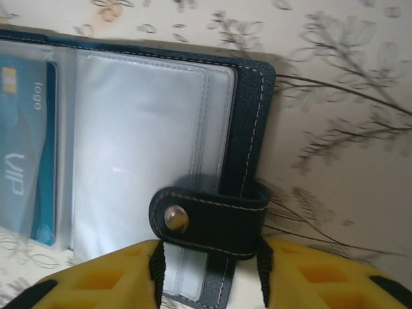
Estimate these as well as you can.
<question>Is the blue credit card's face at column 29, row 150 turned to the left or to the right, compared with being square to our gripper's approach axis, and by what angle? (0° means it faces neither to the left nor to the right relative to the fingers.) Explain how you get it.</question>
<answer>Normal (right, down, forward): (-0.32, 0.19, -0.93)
Fingers: (0.00, -0.42, 0.91)
Result: Left by 19 degrees</answer>
